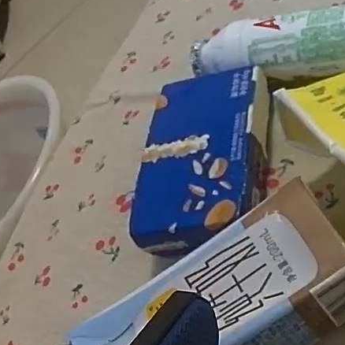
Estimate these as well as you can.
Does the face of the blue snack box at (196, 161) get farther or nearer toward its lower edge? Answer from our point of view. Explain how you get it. Normal (right, down, forward): [-0.46, -0.54, -0.71]
Result: Nearer
